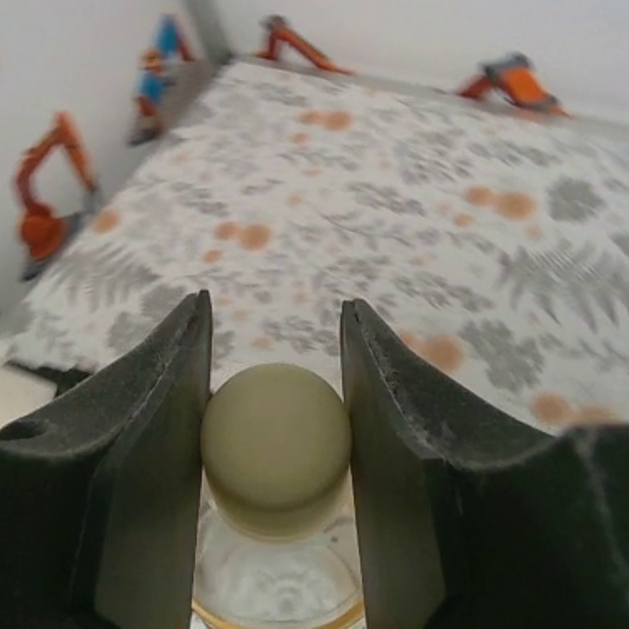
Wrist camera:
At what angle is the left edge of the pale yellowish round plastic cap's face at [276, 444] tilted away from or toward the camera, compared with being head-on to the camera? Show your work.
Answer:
Normal (right, down, forward): [-0.05, -0.37, -0.93]
Result: away from the camera by 6°
